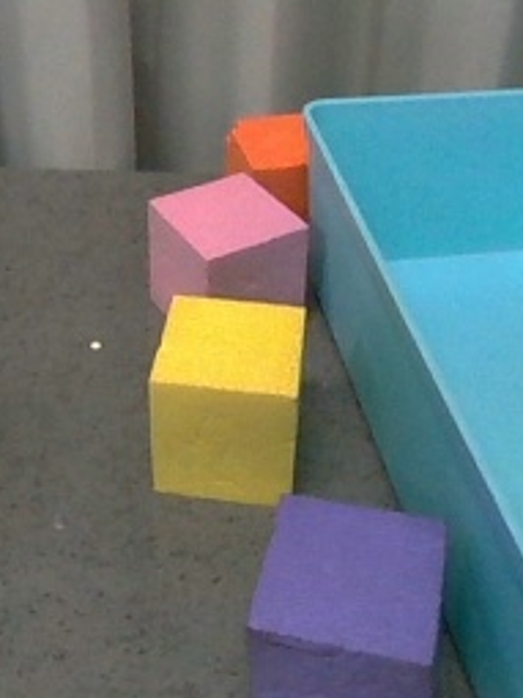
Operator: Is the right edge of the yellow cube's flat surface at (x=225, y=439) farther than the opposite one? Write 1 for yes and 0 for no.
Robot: 0
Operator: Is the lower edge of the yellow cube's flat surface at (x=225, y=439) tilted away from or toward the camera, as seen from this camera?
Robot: away
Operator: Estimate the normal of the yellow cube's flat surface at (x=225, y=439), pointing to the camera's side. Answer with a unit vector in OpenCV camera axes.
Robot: (-0.11, 0.65, -0.75)
